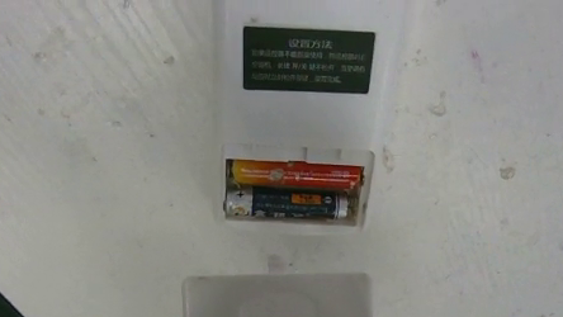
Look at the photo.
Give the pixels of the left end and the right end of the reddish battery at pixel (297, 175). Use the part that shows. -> (232, 171) and (362, 179)
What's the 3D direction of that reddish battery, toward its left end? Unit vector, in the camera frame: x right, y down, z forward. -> (-1.00, -0.06, -0.05)
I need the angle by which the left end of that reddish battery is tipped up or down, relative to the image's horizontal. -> 4 degrees up
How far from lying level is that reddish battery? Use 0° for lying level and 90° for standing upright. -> 1 degree
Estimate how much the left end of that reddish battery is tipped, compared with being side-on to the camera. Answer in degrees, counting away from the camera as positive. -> -5
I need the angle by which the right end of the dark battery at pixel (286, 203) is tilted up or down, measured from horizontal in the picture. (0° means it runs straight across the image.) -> 2 degrees down
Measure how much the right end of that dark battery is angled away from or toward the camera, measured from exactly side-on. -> 4 degrees away from the camera
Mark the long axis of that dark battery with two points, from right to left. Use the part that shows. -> (348, 206) and (225, 201)
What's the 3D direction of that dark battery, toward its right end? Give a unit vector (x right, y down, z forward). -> (1.00, 0.04, 0.06)
